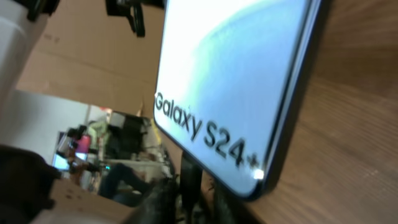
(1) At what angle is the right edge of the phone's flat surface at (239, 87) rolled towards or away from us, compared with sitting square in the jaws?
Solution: 52° towards us
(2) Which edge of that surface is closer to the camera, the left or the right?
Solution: the right edge
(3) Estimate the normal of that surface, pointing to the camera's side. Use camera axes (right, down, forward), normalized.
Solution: (-0.78, -0.03, -0.62)
